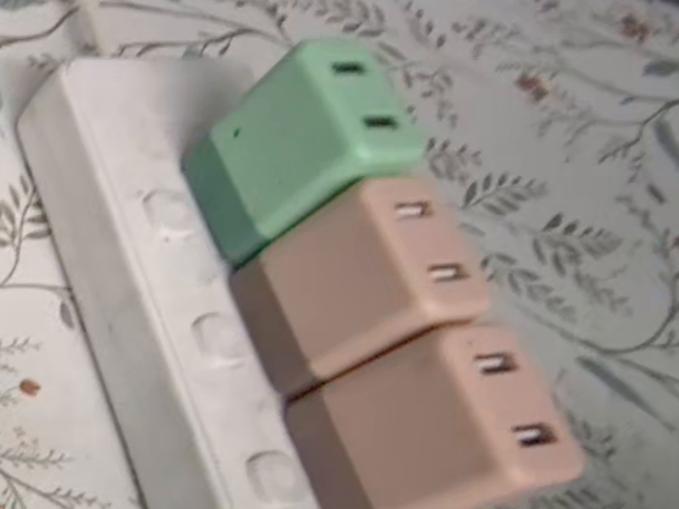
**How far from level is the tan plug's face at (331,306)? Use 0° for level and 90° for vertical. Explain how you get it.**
Normal (right, down, forward): [-0.60, 0.01, -0.80]
Up: [0.70, -0.49, -0.53]
Result: 90 deg

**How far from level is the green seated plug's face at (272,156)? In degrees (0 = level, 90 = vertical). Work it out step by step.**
Normal (right, down, forward): [-0.62, 0.01, -0.78]
Up: [0.70, -0.49, -0.53]
Result: 89 deg

